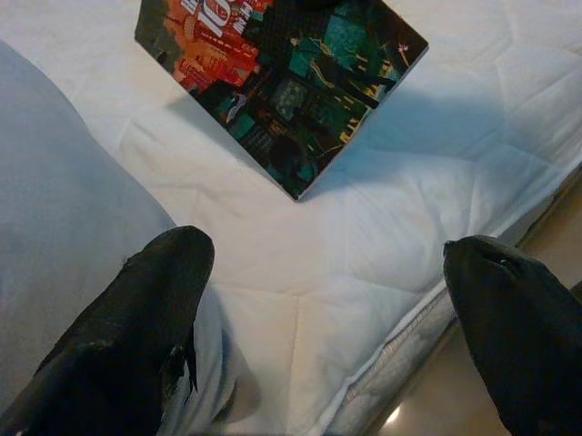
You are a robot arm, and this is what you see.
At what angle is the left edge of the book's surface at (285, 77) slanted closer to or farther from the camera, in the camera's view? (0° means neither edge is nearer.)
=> Farther by 32 degrees
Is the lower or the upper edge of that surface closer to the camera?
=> Upper
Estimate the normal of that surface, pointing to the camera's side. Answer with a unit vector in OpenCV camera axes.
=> (-0.52, 0.43, -0.74)
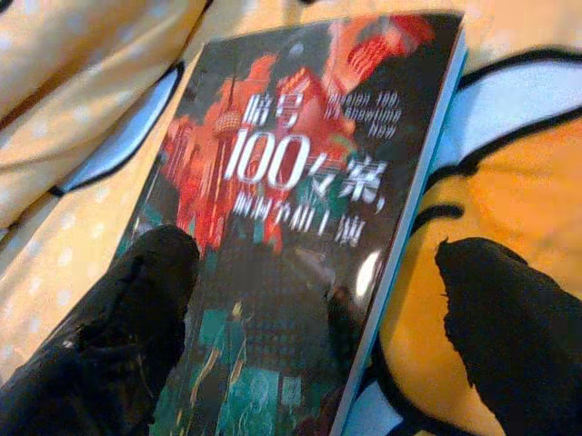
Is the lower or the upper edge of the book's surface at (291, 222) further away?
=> Upper
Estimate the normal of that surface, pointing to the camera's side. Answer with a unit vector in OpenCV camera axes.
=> (-0.52, -0.28, -0.81)
